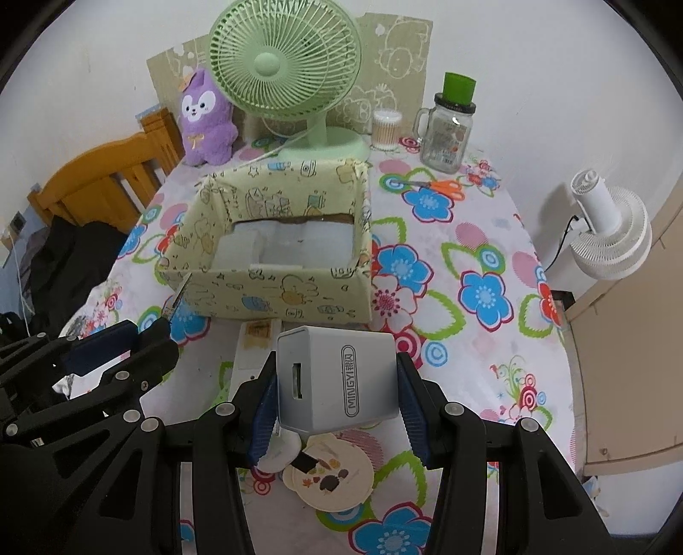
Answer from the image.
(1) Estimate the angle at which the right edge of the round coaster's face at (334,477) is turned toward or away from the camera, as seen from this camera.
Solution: 2 deg toward
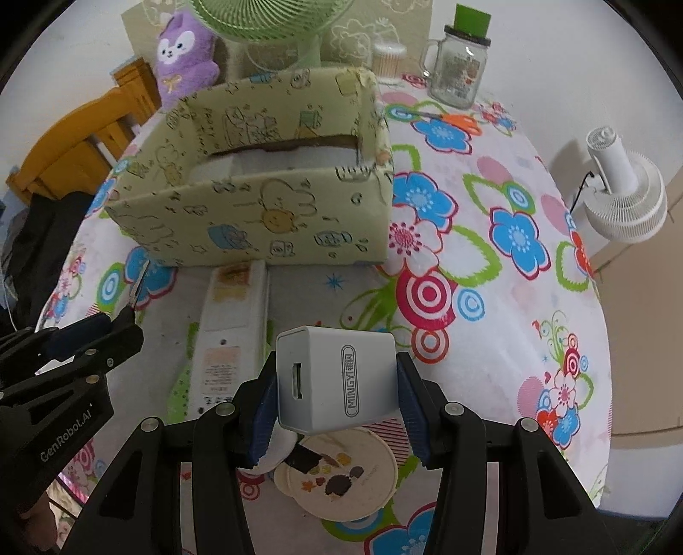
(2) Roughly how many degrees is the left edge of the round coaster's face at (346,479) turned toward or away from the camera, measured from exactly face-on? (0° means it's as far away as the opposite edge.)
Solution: 1 deg toward
